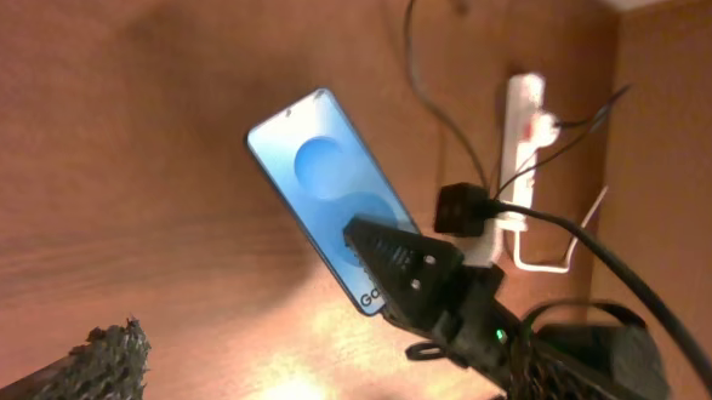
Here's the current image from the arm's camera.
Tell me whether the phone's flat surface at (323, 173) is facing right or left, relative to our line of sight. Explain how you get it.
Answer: Normal (right, down, forward): [0.32, -0.09, -0.94]
Result: right
